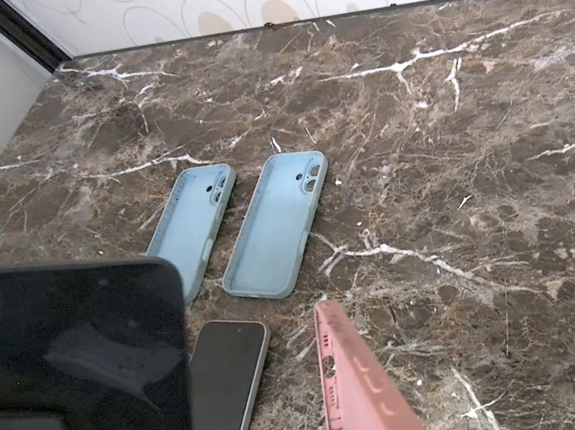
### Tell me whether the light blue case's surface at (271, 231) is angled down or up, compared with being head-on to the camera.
Up.

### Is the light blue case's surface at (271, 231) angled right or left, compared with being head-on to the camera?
Left.

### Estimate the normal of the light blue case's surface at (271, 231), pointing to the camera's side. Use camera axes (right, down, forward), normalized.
x=-0.54, y=-0.51, z=-0.67

